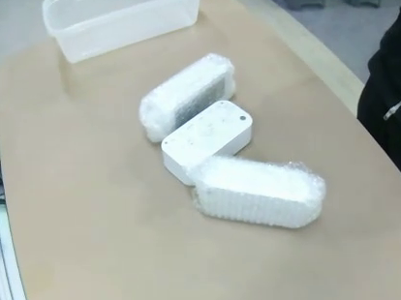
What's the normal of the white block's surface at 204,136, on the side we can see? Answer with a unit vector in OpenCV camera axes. x=-0.03, y=-0.62, z=-0.79
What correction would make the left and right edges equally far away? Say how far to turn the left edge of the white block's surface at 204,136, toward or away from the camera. turn it toward the camera by 1°
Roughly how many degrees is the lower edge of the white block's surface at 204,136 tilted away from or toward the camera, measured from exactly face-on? toward by 40°
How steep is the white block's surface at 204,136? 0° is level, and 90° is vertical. 0°
